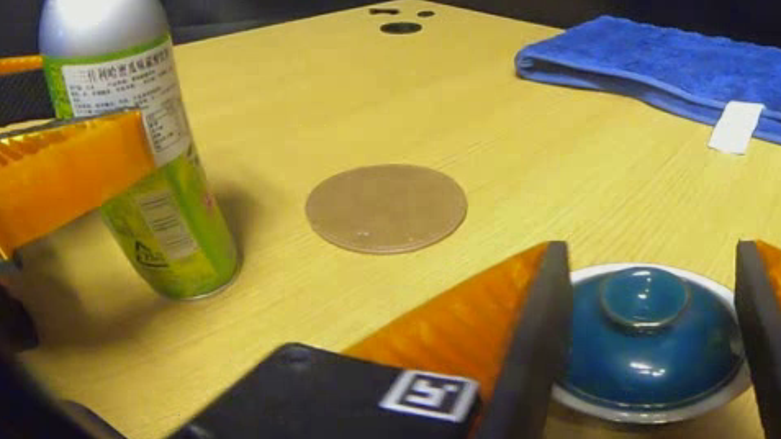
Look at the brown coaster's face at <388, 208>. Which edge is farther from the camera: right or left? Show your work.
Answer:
Normal (right, down, forward): [-0.11, -0.80, -0.59]
Result: the left edge
